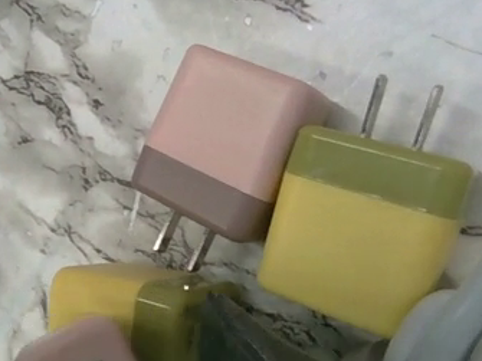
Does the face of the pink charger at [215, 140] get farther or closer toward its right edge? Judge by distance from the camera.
Closer
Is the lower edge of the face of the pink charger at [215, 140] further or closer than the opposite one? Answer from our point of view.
Closer
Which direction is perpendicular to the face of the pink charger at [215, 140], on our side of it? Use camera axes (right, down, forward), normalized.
x=-0.36, y=-0.09, z=-0.93
